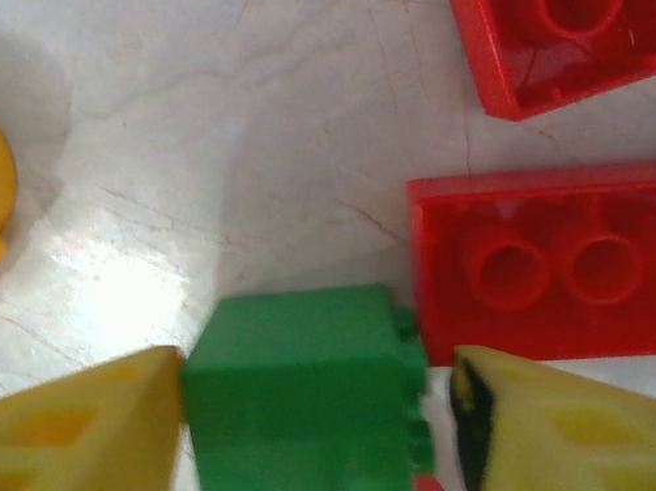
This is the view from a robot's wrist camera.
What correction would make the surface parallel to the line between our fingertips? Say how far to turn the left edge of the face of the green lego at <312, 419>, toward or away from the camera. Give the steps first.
Normal (right, down, forward): (-0.01, 0.24, -0.97)
Line between the fingertips: (1.00, -0.01, 0.02)
Result: Turn it 2 degrees toward the camera.

